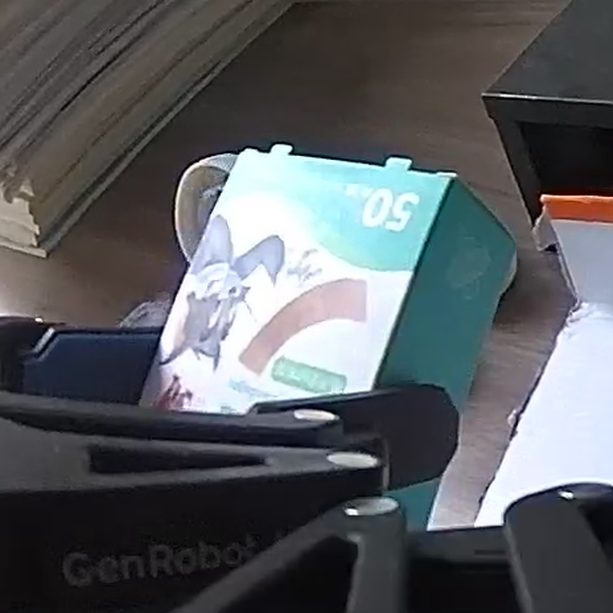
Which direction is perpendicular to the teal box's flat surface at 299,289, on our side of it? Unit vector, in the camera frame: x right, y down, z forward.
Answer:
[-0.60, -0.41, -0.69]
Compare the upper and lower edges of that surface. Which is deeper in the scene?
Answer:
The upper edge
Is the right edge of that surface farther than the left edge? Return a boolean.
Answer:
False
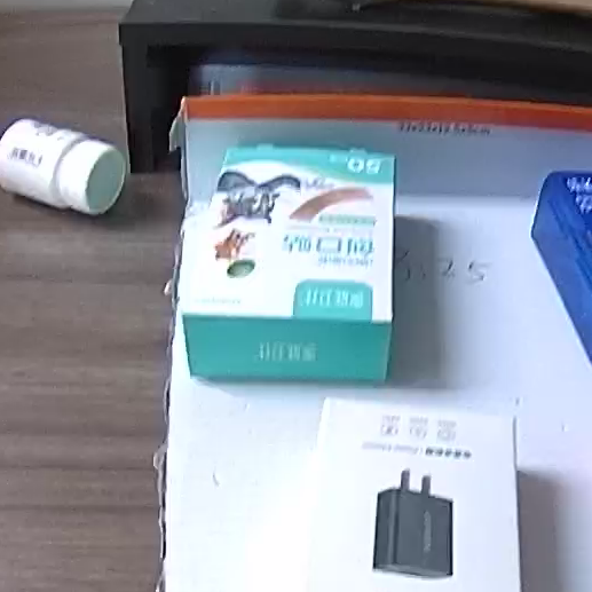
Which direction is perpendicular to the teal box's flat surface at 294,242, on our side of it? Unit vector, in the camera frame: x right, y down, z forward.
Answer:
[-0.01, -0.74, -0.67]
